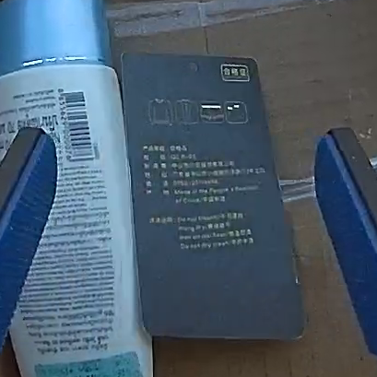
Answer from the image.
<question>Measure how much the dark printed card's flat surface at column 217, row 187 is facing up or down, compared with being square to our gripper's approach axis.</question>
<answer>Up by 45 degrees.</answer>
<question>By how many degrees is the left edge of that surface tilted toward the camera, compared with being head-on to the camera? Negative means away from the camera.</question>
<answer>4</answer>
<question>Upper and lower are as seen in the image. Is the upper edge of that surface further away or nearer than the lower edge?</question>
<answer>Further away.</answer>
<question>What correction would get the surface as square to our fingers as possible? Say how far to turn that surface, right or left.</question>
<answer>0 degrees.</answer>
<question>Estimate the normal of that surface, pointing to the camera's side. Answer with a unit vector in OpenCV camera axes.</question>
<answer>x=0.02, y=-0.19, z=-0.98</answer>
